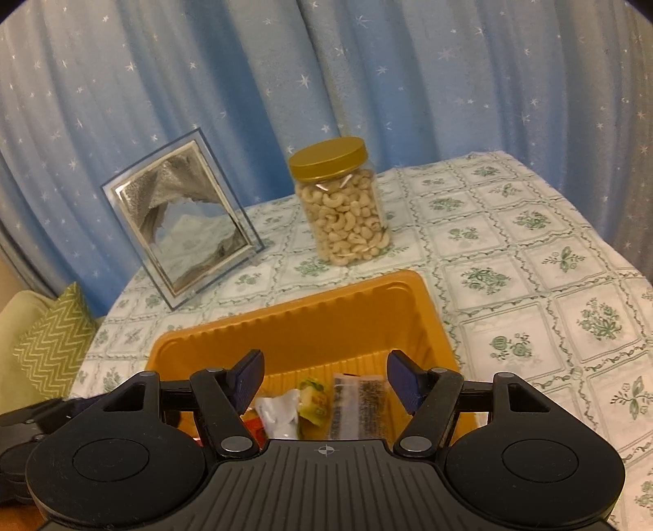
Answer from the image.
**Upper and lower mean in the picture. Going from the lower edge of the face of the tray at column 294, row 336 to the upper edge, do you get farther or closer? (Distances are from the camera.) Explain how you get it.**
Normal (right, down, forward): x=-0.04, y=0.38, z=-0.92
Result: closer

